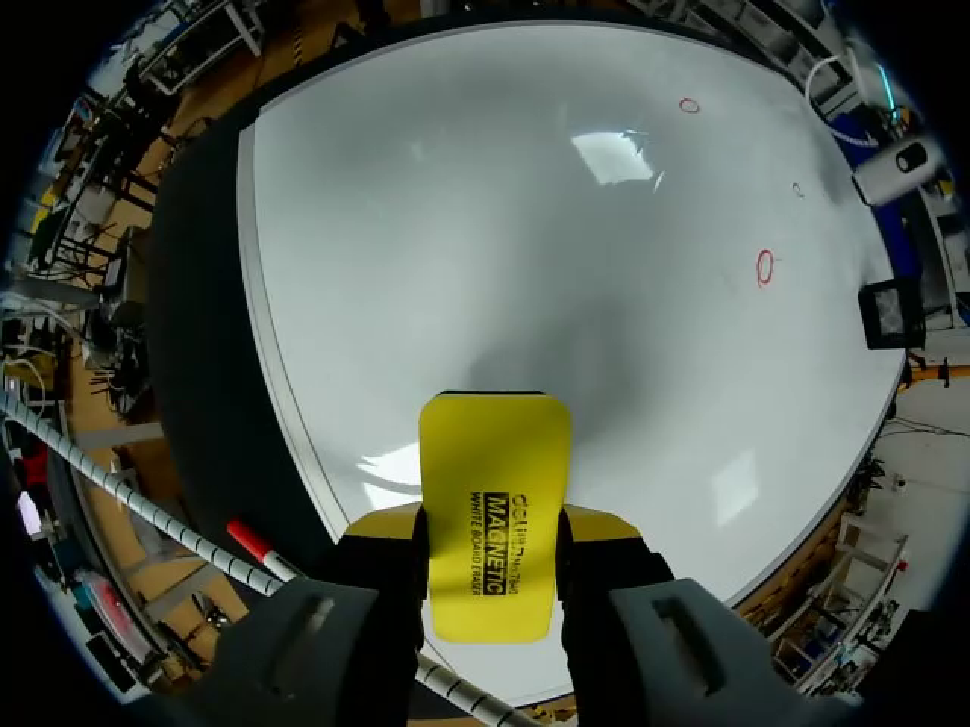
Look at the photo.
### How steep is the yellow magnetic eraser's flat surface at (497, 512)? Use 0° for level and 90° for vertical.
2 degrees

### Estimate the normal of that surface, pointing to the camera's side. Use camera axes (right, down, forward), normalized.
x=-0.03, y=-0.07, z=-1.00

